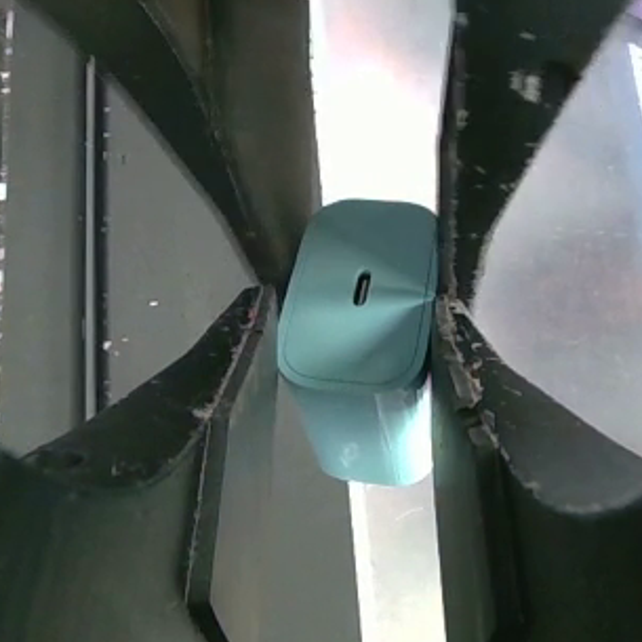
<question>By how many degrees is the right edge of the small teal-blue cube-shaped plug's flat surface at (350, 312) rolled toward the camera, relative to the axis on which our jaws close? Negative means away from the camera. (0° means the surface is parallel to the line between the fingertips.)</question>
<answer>3</answer>
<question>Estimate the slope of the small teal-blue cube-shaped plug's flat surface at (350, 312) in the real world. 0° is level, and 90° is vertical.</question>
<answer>44°</answer>
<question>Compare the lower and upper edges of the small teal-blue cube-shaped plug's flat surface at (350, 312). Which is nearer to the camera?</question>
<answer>the lower edge</answer>
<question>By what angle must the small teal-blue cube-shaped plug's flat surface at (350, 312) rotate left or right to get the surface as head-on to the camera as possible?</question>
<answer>turn it 4° right</answer>
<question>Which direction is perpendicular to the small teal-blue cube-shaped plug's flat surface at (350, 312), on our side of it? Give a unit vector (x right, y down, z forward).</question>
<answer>(-0.10, -0.52, -0.85)</answer>
